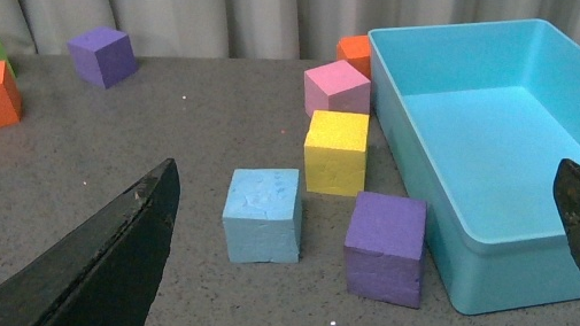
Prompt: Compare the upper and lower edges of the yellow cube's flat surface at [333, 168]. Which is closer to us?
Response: upper

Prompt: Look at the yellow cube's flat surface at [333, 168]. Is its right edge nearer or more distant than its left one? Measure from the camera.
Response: nearer

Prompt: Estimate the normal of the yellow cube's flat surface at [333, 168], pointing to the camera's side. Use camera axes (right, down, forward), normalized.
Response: (-0.21, 0.70, -0.68)

